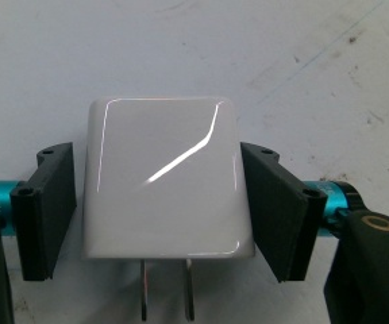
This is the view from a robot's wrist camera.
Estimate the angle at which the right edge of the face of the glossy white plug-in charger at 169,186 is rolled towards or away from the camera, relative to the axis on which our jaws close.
1 degree towards
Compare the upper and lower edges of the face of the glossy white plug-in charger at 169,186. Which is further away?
Upper
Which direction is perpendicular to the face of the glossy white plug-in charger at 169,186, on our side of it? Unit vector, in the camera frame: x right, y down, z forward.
x=0.19, y=-0.36, z=-0.91
